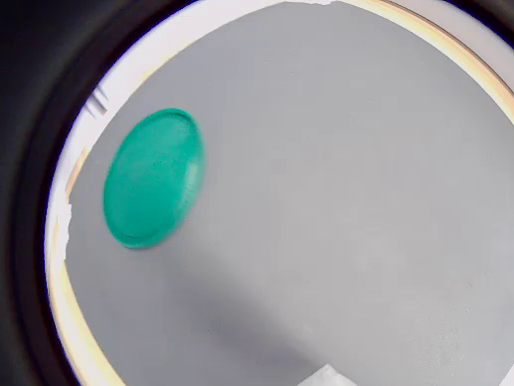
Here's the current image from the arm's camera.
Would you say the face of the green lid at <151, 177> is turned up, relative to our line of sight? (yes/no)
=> yes
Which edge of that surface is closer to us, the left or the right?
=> the right edge
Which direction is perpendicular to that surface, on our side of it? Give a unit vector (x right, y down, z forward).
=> [-0.13, -0.24, -0.96]
